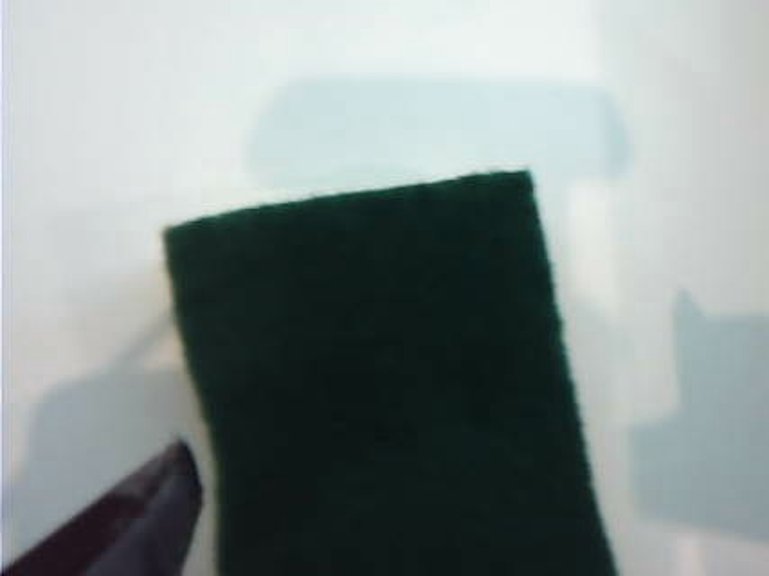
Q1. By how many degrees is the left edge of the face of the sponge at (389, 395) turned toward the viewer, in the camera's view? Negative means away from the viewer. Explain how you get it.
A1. Normal (right, down, forward): x=0.17, y=-0.09, z=-0.98
Result: 10

